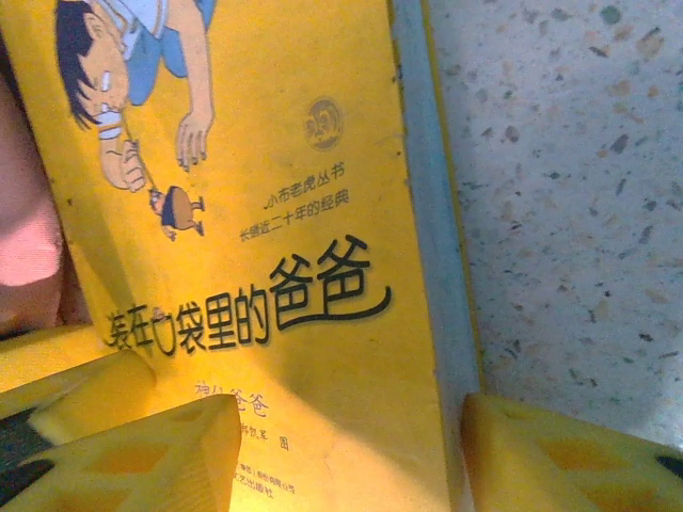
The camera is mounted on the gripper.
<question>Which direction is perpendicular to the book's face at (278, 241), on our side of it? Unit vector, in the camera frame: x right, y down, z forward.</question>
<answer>x=-0.55, y=0.21, z=-0.81</answer>
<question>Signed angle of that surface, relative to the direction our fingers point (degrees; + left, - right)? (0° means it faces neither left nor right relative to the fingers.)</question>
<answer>33</answer>
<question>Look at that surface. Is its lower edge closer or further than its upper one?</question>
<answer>further</answer>
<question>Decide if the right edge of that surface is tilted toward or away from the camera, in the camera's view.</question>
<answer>toward</answer>
